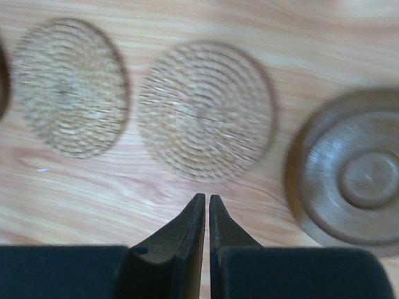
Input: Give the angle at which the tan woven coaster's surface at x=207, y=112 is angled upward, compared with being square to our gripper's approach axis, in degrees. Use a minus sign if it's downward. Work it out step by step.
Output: Normal (right, down, forward): x=-0.33, y=0.20, z=-0.92
Fingers: x=0.05, y=-0.72, z=0.69
Result: 34
